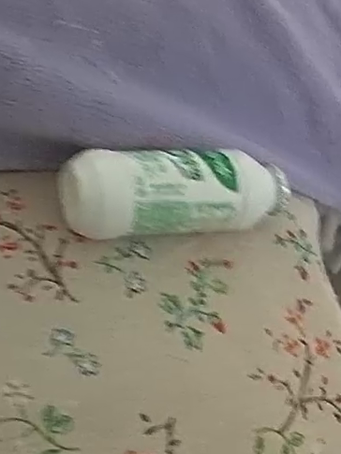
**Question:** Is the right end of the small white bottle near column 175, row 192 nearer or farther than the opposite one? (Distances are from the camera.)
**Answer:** farther

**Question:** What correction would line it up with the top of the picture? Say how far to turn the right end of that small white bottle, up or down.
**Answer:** turn it up by 1 deg

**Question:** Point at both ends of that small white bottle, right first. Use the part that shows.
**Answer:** column 289, row 197 and column 58, row 193

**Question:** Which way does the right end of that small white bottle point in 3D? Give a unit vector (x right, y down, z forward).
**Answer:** (0.89, -0.03, 0.46)

